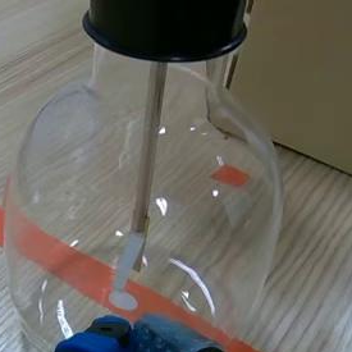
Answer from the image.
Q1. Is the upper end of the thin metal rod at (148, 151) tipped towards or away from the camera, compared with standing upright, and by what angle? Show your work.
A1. Ends: upper (159, 62); lower (138, 232)
Axis, lower to upper (right, down, forward): (0.14, -0.91, -0.39)
Up: (0.15, -0.81, -0.57)
Result: 12° away.

